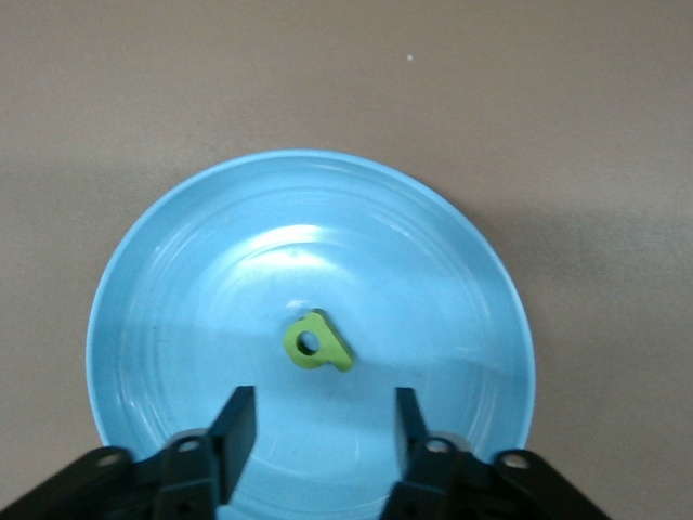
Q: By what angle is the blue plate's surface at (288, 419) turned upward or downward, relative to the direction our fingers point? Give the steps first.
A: Normal (right, down, forward): (-0.09, 0.10, -0.99)
Fingers: (0.01, -0.08, 1.00)
Result: 1 degree down.
